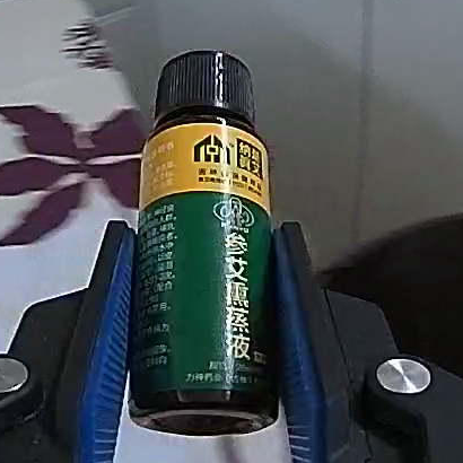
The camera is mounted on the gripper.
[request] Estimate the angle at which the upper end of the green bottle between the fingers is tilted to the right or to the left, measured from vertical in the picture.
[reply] 0 degrees
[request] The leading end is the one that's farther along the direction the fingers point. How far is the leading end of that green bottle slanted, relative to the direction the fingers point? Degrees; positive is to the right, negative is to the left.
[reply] 0
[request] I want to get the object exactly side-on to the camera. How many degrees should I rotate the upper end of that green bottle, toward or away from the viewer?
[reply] turn it toward the viewer by 34 degrees
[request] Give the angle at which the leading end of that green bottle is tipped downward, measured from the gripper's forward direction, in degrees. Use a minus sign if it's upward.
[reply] -30
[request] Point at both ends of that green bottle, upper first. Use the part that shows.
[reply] column 202, row 51 and column 199, row 435
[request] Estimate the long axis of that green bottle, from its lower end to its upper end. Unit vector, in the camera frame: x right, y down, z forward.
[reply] x=-0.02, y=-0.85, z=0.53
